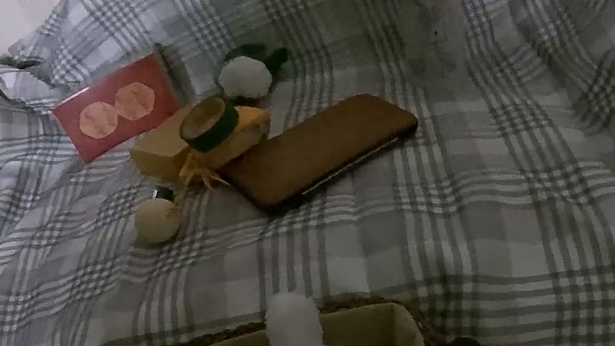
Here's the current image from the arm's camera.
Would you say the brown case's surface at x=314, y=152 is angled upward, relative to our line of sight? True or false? True
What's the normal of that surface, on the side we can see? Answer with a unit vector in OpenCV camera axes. [-0.23, -0.75, -0.62]
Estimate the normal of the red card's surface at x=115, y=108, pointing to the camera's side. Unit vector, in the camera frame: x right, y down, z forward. [0.21, 0.46, -0.86]
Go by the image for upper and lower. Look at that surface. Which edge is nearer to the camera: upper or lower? Upper
